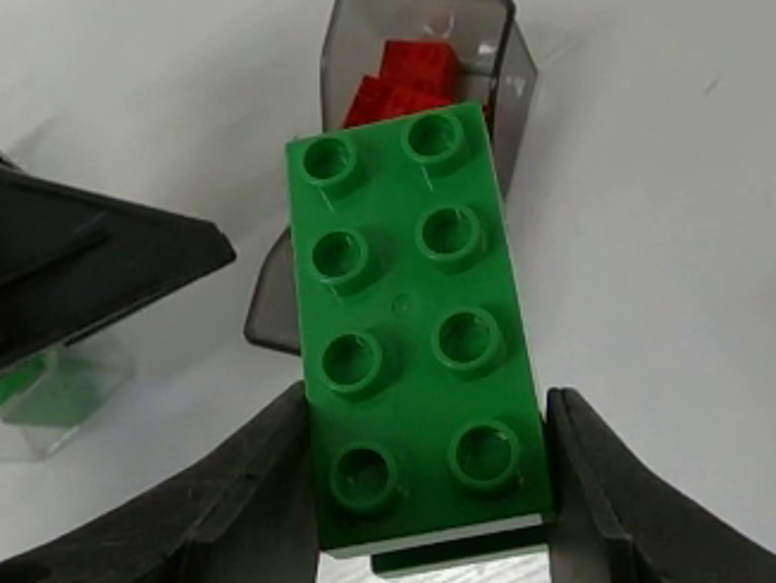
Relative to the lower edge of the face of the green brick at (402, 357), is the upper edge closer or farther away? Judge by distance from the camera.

farther away

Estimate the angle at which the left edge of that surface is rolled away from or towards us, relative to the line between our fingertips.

away by 6 deg

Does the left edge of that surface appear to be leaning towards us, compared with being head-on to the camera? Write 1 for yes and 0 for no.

0

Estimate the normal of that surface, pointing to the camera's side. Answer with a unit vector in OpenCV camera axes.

x=-0.20, y=-0.35, z=-0.92

